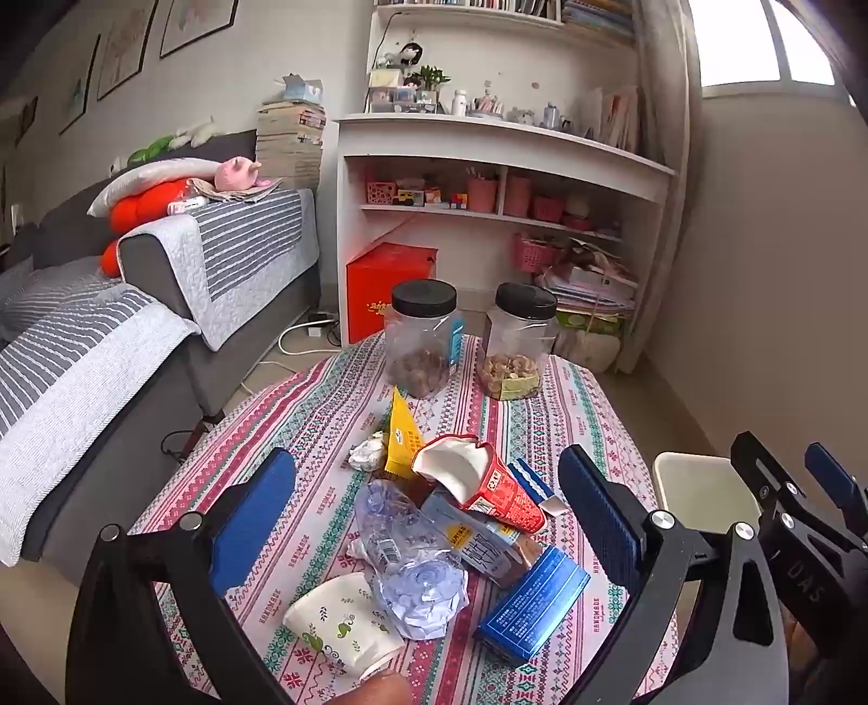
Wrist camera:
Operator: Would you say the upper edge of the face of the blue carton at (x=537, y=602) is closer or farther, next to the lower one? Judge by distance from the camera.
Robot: Farther.
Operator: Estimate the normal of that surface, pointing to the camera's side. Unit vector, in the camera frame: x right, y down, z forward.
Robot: [0.06, -0.86, -0.51]
